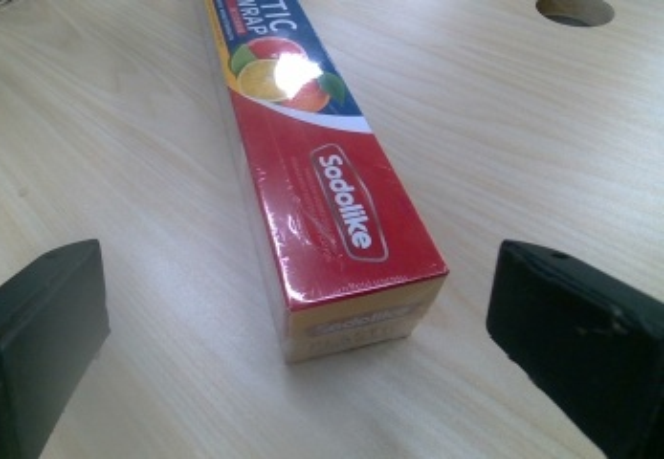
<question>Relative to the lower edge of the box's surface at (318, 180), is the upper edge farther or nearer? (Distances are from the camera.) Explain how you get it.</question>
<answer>Normal (right, down, forward): x=0.09, y=-0.55, z=-0.83
Result: farther</answer>
